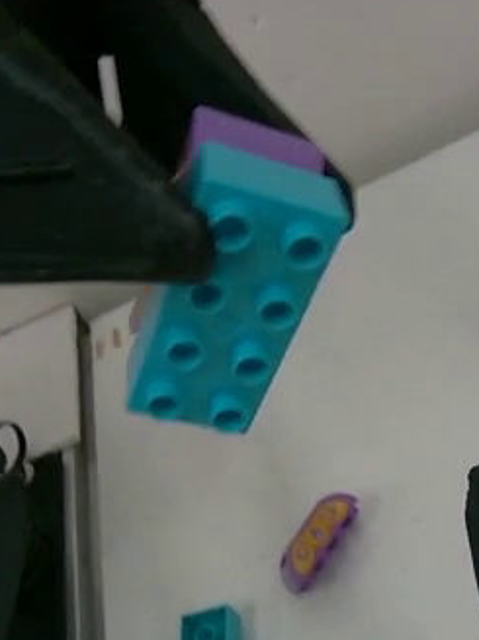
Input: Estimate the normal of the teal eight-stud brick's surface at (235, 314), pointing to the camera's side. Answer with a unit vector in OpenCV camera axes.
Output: (0.06, 0.50, -0.87)
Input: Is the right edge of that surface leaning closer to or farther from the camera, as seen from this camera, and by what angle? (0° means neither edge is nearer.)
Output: farther by 4 degrees
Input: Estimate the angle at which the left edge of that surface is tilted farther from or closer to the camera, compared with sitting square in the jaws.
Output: closer by 6 degrees
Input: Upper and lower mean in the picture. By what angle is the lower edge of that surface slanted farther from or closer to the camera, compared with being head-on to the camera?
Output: farther by 29 degrees
